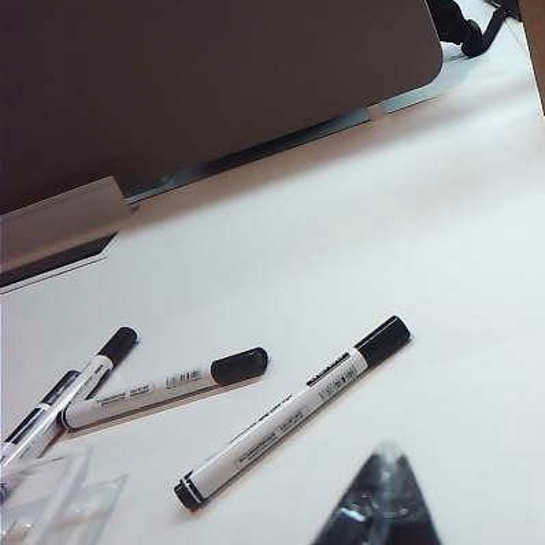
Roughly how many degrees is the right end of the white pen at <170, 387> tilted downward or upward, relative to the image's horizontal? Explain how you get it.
Ends: right <268, 357>; left <59, 421>
Result: 17° up
